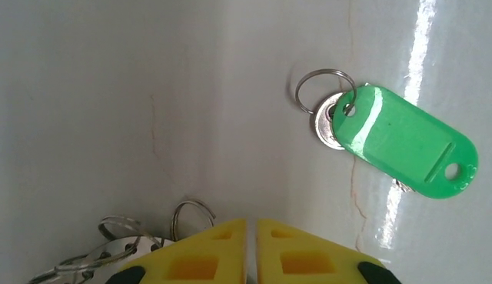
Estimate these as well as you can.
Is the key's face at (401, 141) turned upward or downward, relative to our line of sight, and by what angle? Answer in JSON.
{"direction": "down", "degrees": 12}
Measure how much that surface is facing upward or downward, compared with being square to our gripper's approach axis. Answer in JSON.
{"direction": "up", "degrees": 18}
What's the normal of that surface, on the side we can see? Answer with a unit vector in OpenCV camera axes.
[-0.03, 0.20, -0.98]
